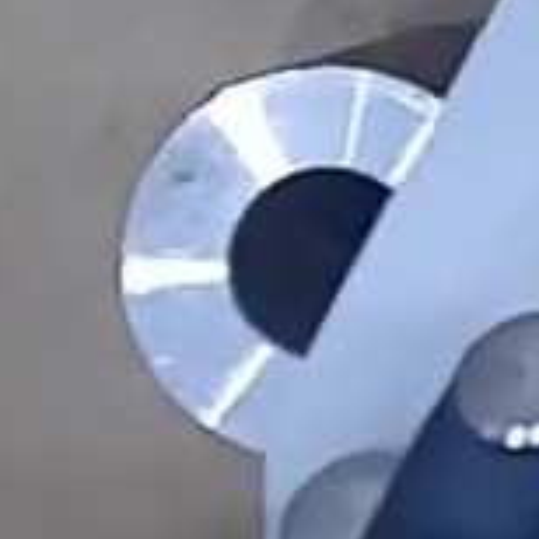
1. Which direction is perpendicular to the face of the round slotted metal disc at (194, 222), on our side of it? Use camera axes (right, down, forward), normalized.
[-0.40, 0.16, -0.90]
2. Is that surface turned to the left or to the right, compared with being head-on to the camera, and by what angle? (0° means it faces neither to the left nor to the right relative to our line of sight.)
To the left by 26°
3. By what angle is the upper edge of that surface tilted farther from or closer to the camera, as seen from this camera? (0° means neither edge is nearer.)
Closer to the camera by 8°
